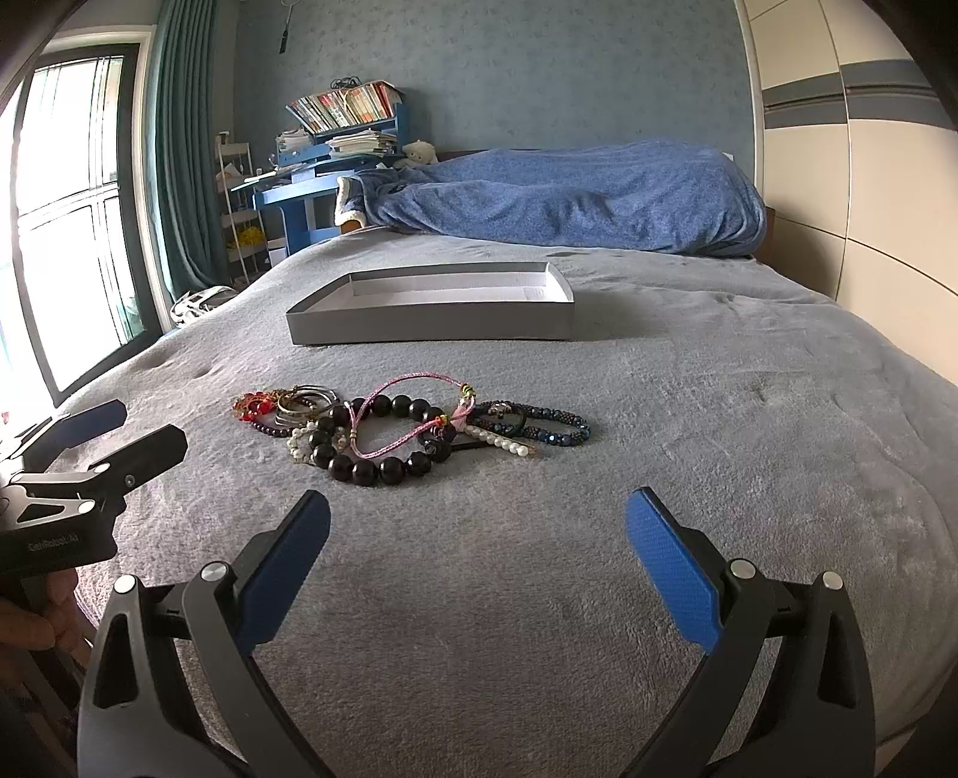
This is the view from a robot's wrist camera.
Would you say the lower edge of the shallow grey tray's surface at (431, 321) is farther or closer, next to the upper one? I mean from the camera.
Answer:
Farther
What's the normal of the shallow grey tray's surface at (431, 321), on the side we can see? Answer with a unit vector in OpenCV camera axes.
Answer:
x=-0.05, y=0.52, z=-0.85
